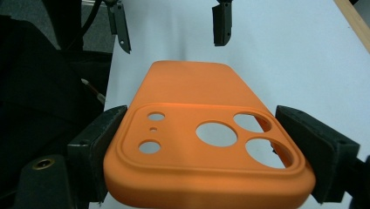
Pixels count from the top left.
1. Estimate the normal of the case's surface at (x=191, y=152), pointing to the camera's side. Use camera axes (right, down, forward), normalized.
(0.06, -0.84, -0.54)
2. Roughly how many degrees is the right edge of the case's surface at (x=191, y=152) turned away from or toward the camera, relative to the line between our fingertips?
Away from the camera by 3°.
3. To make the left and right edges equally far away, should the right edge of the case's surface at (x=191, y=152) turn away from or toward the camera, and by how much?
Turn it toward the camera by 7°.
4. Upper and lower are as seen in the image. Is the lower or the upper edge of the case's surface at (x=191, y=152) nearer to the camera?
The lower edge.
